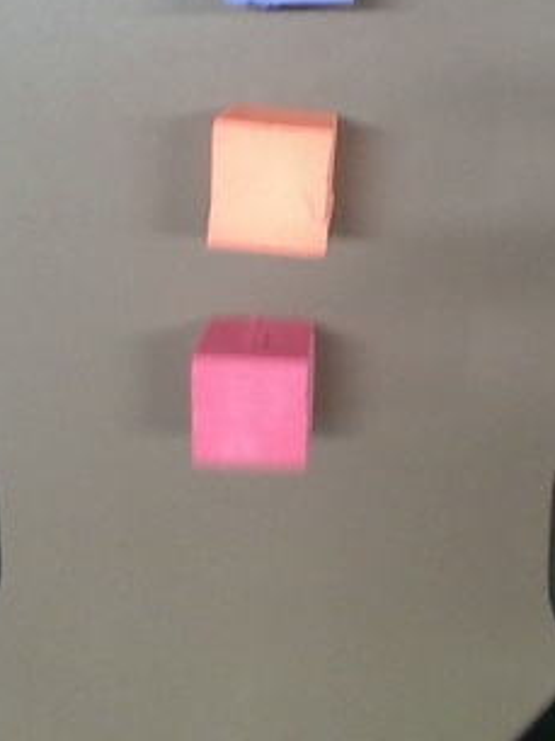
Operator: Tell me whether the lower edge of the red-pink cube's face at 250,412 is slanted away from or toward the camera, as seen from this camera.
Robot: away
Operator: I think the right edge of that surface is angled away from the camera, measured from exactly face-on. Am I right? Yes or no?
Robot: no
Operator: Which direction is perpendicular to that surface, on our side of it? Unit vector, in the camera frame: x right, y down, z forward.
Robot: [-0.11, 0.36, -0.93]
